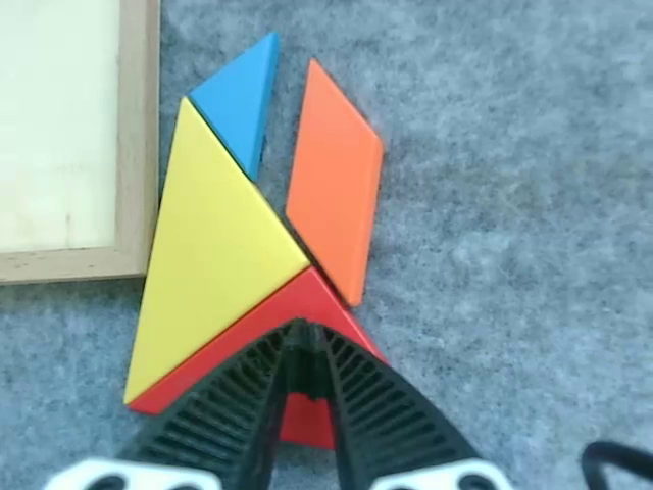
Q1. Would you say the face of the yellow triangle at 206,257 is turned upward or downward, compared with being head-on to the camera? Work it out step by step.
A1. Normal (right, down, forward): [-0.25, -0.15, -0.96]
Result: Upward.

